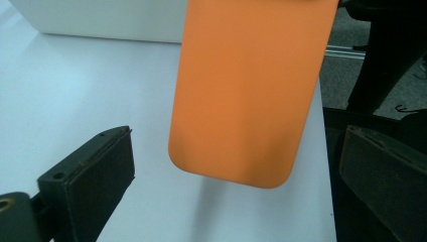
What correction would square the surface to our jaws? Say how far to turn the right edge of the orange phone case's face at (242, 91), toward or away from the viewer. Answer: turn it 7 degrees away from the viewer
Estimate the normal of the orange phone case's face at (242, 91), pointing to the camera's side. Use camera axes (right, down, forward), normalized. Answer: [-0.12, 0.22, -0.97]
